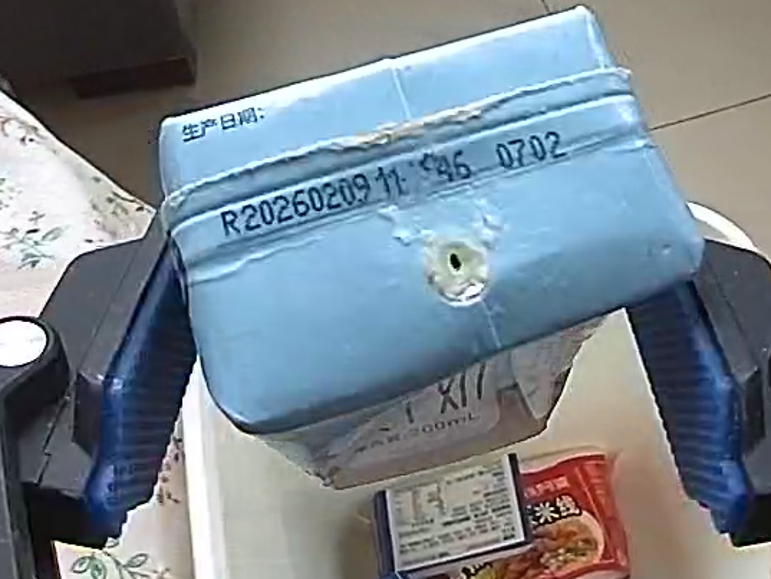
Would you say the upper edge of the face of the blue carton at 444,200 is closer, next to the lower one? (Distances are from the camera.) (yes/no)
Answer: No
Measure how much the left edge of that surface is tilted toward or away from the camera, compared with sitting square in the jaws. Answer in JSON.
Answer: {"direction": "none", "degrees": 0}
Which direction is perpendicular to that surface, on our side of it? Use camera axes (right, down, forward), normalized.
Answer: x=-0.03, y=-0.30, z=-0.95
